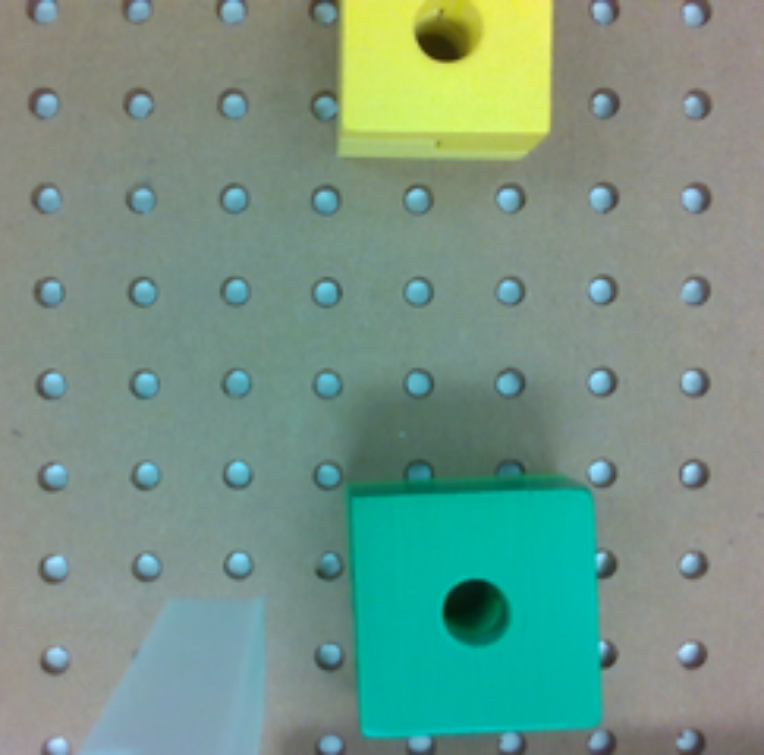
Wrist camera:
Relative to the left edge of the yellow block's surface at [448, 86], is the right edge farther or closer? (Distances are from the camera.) Farther.
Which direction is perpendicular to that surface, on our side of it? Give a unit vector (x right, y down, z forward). (0.09, 0.03, -1.00)
